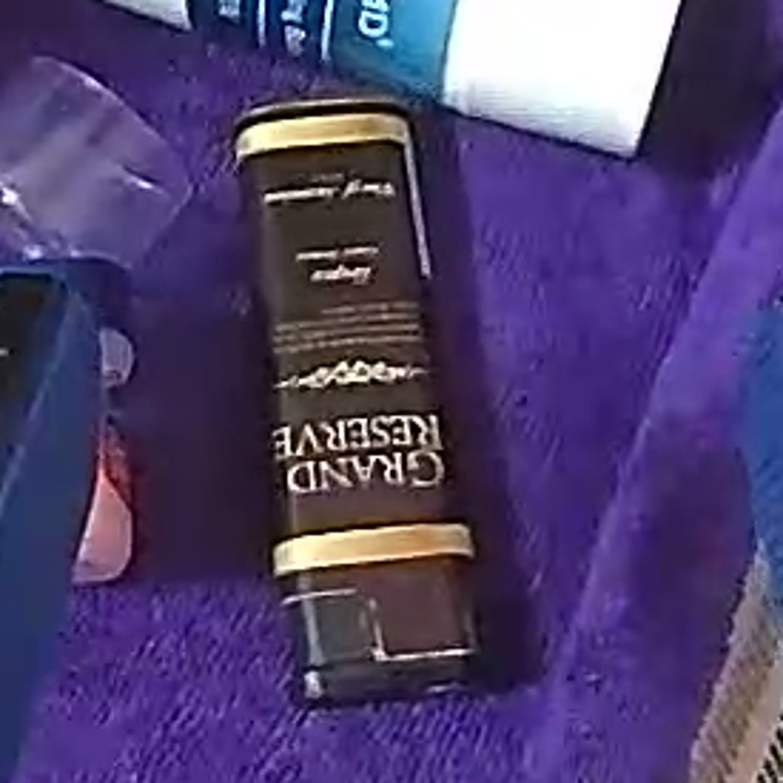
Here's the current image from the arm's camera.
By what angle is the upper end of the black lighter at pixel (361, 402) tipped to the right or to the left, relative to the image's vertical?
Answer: to the left by 5°
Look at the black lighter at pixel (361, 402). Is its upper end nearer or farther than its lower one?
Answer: farther
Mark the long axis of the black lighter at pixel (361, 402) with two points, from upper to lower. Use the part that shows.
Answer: (335, 99) and (389, 704)
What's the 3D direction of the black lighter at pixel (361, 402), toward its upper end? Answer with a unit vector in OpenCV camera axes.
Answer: [-0.09, -0.94, 0.34]
